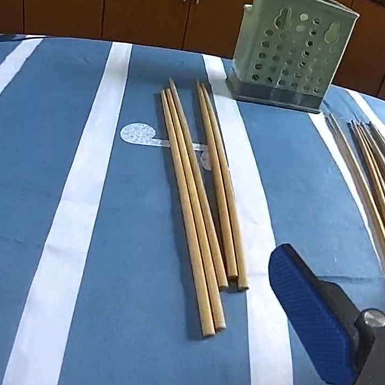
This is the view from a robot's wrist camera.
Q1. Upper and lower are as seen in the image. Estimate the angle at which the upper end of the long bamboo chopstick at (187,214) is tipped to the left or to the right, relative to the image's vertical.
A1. 11° to the left

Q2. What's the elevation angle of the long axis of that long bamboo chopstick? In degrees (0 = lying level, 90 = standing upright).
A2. 1°

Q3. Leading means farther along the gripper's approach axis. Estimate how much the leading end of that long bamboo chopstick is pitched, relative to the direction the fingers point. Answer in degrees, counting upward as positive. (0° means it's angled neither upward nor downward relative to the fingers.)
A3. 25

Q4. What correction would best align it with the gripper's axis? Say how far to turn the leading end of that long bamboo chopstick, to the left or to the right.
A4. turn it 2° to the right

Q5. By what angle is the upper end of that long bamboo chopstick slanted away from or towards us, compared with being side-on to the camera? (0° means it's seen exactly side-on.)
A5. 46° away from us

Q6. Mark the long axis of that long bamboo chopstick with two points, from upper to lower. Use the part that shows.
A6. (162,91) and (208,337)

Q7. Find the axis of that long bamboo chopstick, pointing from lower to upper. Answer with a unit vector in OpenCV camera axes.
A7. x=-0.16, y=-0.72, z=0.67

